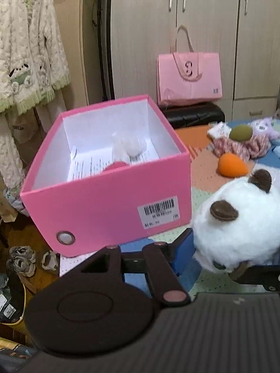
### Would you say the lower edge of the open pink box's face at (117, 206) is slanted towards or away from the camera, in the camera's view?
Away from the camera.

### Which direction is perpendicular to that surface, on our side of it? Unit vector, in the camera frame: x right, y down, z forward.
[0.16, 0.57, -0.80]

